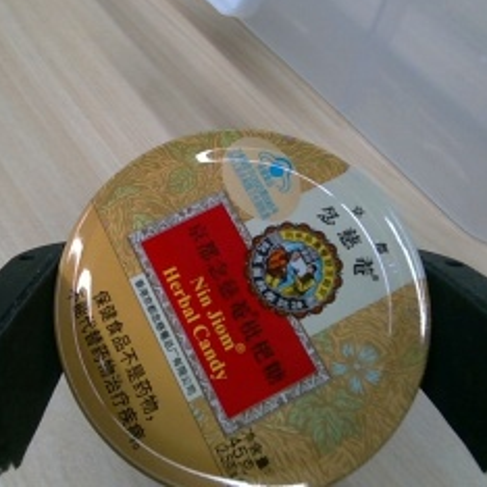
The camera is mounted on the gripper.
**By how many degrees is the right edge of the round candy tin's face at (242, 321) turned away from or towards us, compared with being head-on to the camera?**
Away by 5°.

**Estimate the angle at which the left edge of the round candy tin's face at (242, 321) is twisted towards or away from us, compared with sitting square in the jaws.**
Away by 2°.

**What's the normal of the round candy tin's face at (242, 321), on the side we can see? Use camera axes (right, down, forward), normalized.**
x=0.09, y=-0.26, z=-0.96

